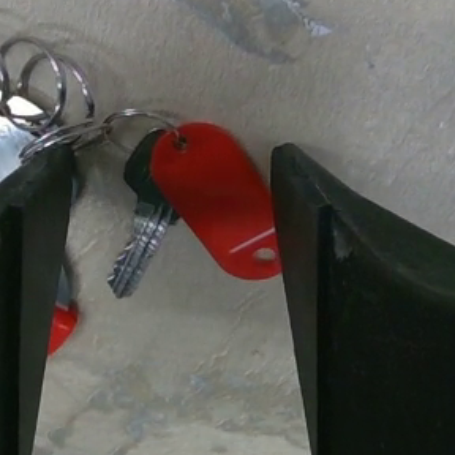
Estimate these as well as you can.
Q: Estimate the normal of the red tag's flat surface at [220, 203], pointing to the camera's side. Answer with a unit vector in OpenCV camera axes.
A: [0.01, 0.50, -0.87]
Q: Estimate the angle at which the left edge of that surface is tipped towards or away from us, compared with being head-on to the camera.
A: 0 degrees.
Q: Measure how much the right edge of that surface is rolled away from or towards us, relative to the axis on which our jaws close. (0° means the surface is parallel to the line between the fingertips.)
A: Towards us by 3 degrees.
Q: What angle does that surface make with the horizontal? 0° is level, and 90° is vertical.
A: 3 degrees.
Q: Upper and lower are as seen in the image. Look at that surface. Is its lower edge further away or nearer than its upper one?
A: Further away.
